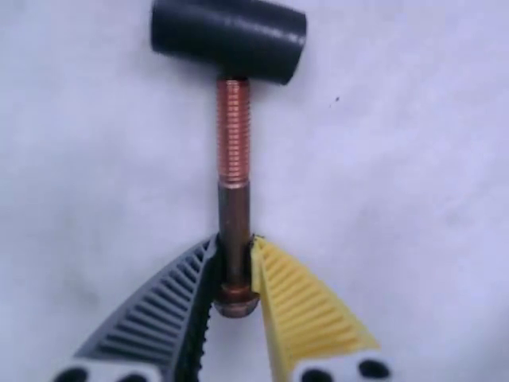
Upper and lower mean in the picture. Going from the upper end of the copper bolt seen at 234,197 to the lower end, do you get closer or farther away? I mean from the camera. Farther away
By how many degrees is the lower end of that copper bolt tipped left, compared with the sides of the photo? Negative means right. -1
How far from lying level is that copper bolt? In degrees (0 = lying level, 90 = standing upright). 1°
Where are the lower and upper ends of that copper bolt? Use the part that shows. 236,317 and 231,78
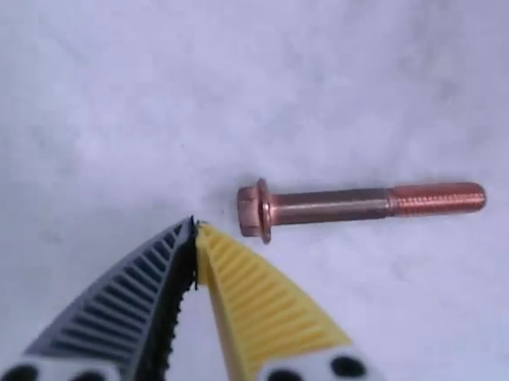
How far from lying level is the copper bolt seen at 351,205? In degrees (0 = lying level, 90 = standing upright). 3°
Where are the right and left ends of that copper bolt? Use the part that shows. 486,194 and 237,214
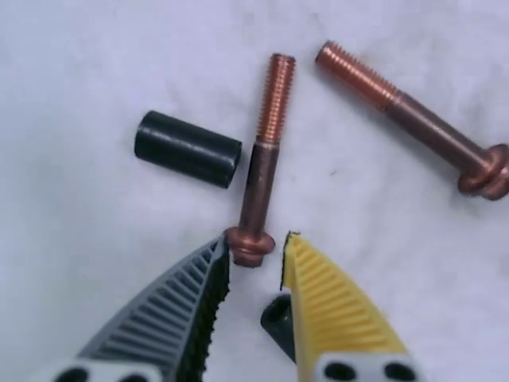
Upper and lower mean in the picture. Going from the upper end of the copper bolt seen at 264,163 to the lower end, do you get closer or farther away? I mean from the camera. Farther away
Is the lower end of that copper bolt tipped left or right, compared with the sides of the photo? Left
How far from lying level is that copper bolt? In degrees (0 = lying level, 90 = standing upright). 5°
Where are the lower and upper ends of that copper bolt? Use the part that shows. 244,266 and 284,55
